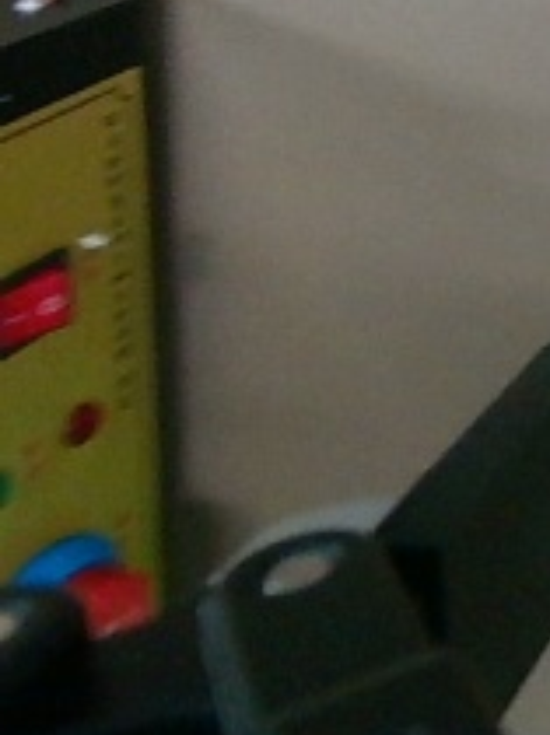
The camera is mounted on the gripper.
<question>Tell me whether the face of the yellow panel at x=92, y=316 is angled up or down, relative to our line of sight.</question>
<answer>Down</answer>
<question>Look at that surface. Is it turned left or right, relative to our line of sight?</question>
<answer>Right</answer>
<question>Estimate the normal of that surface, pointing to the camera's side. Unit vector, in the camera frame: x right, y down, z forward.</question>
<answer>(0.85, 0.22, -0.49)</answer>
